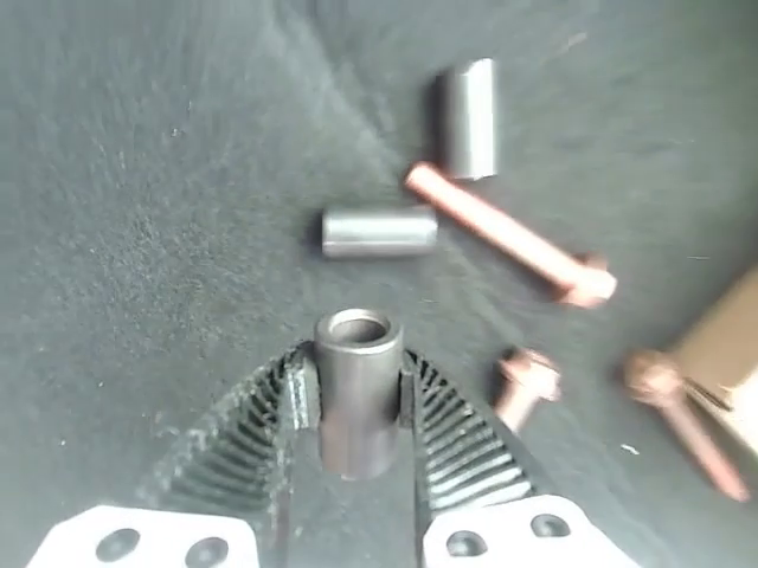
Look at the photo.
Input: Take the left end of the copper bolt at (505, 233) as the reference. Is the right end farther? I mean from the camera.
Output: yes
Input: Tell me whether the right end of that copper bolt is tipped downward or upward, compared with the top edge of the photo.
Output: down
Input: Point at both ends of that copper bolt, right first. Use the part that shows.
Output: (608, 299) and (409, 171)
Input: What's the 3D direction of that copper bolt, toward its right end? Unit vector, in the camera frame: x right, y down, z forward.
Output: [0.84, 0.50, 0.19]
